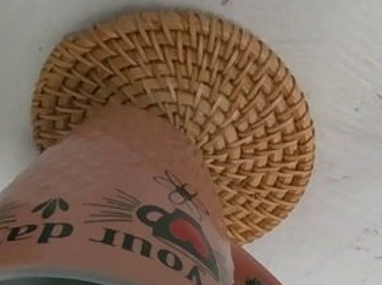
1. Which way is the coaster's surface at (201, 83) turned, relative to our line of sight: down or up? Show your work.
Normal (right, down, forward): x=-0.12, y=0.47, z=-0.87
Result: down
